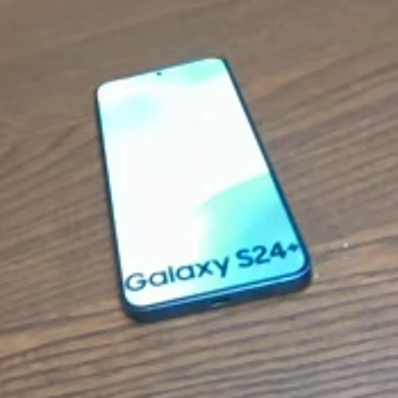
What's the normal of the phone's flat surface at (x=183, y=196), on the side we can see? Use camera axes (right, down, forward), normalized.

[-0.14, -0.70, -0.70]

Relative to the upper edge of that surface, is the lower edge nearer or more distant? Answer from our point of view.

nearer

